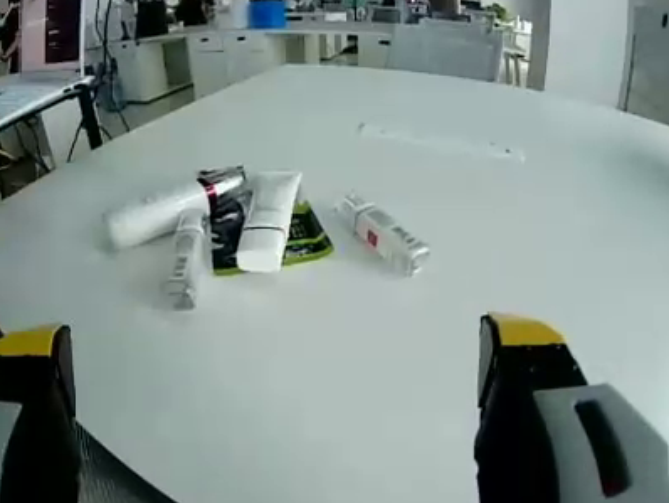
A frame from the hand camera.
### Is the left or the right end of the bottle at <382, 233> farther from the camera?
The left end.

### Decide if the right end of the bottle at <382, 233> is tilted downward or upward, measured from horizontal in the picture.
Downward.

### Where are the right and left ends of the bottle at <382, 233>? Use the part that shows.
<421, 266> and <342, 200>

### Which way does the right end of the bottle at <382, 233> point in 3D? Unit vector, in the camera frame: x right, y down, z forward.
(0.53, 0.55, -0.64)

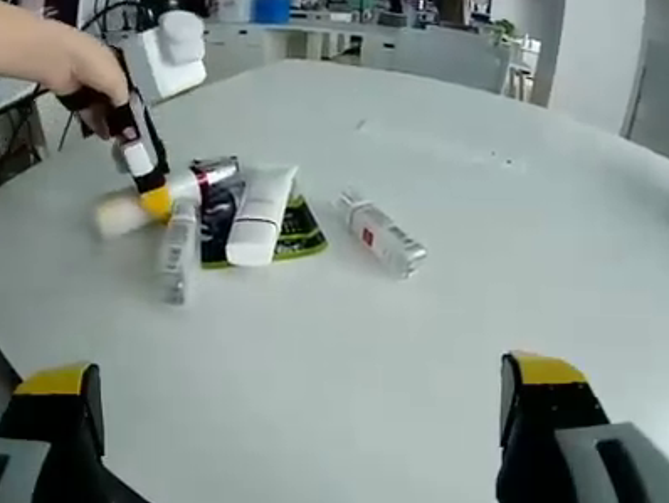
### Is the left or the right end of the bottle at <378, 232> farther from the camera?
The left end.

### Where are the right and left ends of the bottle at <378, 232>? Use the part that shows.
<416, 269> and <340, 195>

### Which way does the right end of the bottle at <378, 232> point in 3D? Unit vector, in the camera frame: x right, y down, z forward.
(0.51, 0.60, -0.62)

